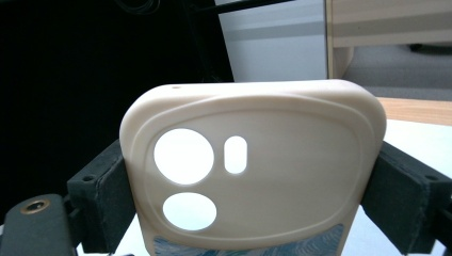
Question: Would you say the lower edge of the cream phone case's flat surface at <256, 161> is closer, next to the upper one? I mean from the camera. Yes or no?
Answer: No.

